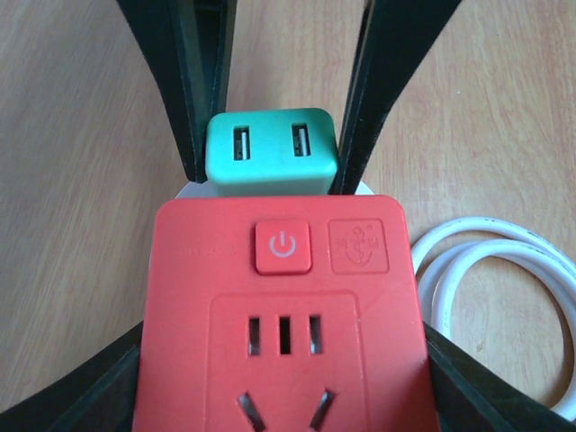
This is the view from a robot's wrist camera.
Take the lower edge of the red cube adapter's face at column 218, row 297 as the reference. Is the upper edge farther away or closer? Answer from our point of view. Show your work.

Normal (right, down, forward): (0.04, -0.36, -0.93)
Result: farther away

